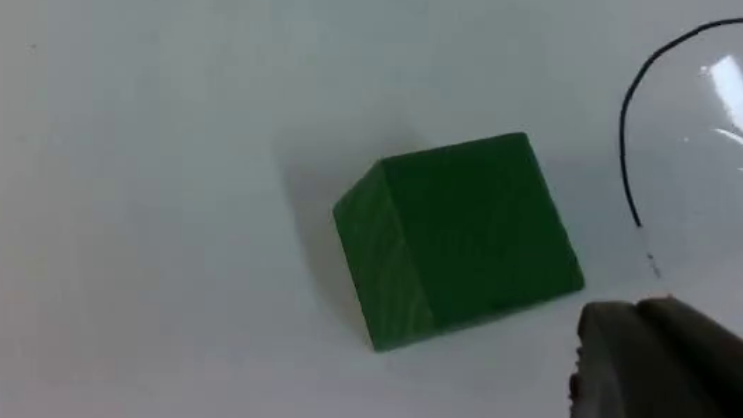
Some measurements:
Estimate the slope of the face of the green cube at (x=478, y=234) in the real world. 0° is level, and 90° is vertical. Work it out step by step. Normal (right, down, forward): [0.26, -0.32, -0.91]
Up: [0.32, -0.34, -0.88]
Result: 5 degrees.
